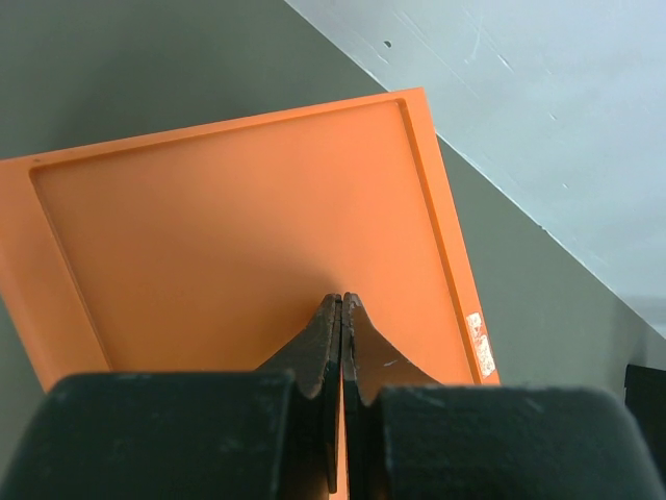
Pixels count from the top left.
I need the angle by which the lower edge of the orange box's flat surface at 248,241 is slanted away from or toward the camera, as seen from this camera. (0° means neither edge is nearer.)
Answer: Toward the camera by 4 degrees
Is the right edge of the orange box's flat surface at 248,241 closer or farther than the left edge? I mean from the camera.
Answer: Farther
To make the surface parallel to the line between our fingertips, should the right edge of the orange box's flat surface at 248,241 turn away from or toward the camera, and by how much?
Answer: Turn it toward the camera by 25 degrees
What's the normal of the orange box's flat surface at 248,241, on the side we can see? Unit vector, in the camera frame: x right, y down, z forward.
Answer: [0.39, -0.05, -0.92]
